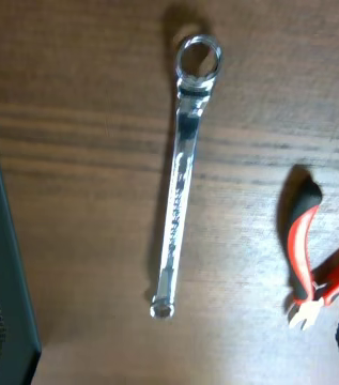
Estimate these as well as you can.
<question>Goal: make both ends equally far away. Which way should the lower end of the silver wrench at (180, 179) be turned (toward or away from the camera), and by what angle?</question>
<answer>turn it 34 degrees toward the camera</answer>
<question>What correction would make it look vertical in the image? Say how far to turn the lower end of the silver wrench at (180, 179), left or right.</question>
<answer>turn it 8 degrees right</answer>
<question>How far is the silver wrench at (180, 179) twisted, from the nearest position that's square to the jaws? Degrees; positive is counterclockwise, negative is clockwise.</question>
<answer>-6</answer>
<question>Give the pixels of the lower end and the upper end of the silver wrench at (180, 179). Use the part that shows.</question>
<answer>(161, 319) and (200, 34)</answer>
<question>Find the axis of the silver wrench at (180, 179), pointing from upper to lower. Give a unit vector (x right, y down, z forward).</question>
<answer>[-0.10, 0.85, 0.52]</answer>
